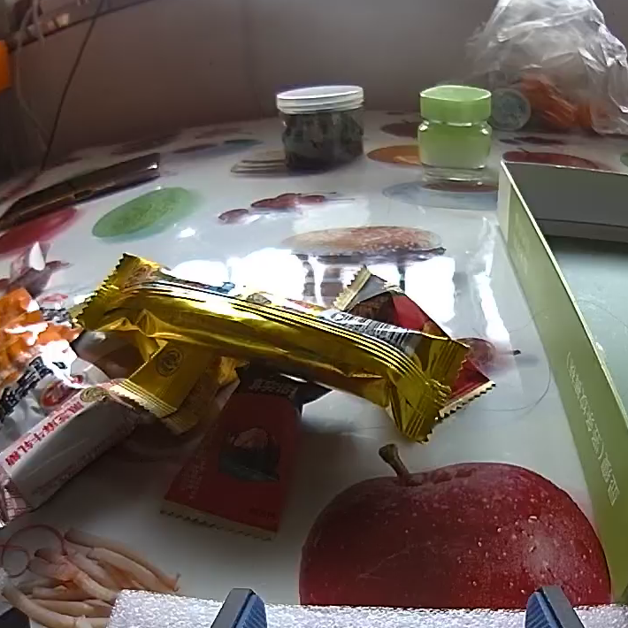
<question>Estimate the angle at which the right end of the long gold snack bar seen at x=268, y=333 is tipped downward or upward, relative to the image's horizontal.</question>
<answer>Down by 16°.</answer>
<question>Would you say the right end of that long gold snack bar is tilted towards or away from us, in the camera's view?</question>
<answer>Towards.</answer>
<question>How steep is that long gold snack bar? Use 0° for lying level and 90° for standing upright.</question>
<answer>9°.</answer>
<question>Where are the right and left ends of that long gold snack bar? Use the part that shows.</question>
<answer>x=454, y=390 and x=82, y=284</answer>
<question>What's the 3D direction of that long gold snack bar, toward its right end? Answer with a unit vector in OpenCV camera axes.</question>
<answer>x=0.91, y=0.26, z=-0.32</answer>
